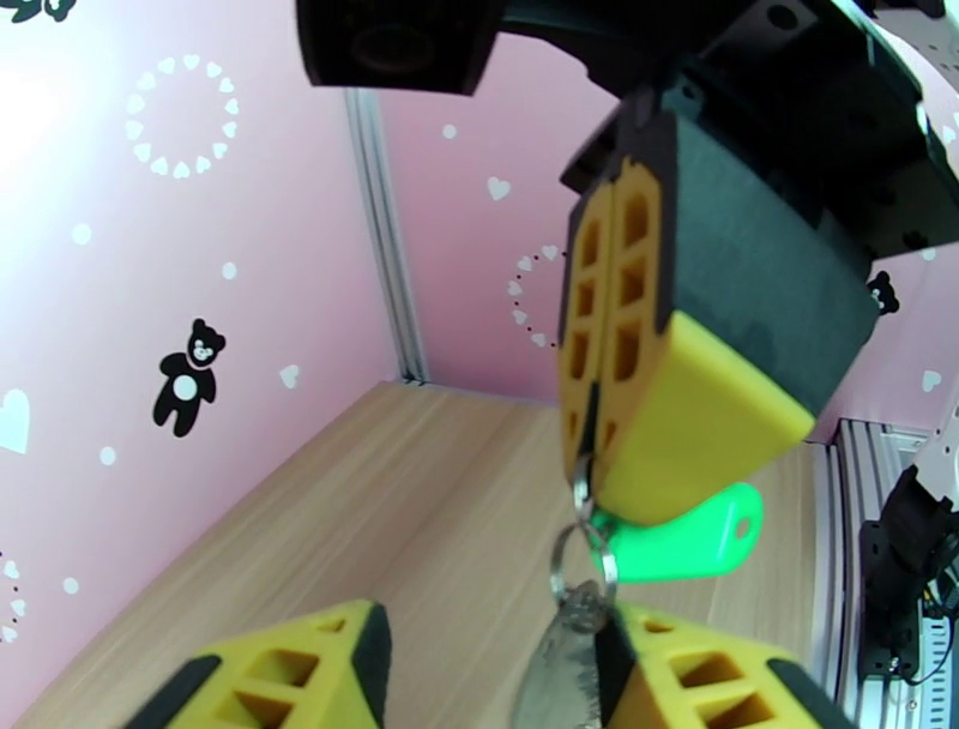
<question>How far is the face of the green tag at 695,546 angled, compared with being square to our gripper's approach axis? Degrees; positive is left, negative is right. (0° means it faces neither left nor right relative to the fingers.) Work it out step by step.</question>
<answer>Normal (right, down, forward): [0.26, 0.06, -0.96]
Fingers: [0.02, -0.44, 0.90]
Result: -17</answer>
